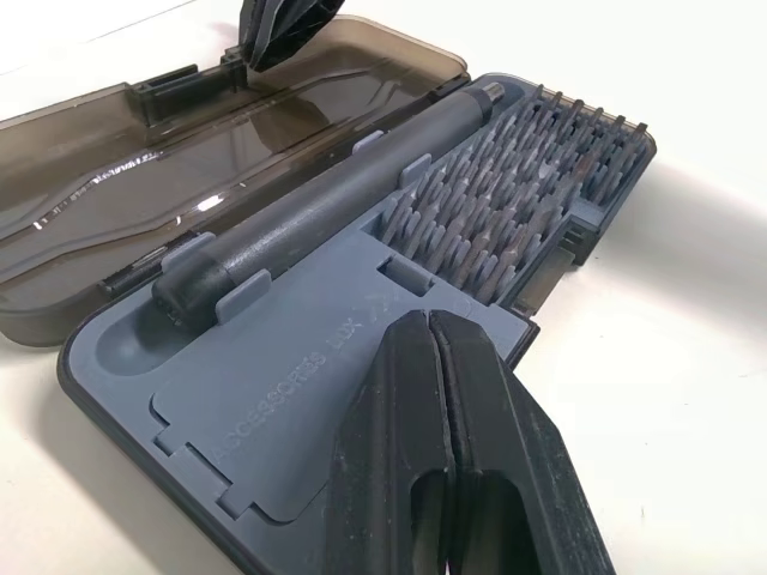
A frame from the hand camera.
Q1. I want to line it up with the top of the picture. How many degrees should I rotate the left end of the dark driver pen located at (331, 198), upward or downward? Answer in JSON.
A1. {"turn": "up", "degrees": 33}

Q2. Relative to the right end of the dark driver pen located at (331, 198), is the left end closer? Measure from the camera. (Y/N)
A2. Y

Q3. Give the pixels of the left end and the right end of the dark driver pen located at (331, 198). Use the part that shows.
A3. (162, 309) and (502, 87)

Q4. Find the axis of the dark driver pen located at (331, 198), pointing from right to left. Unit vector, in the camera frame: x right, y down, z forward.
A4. [-0.60, 0.55, -0.58]

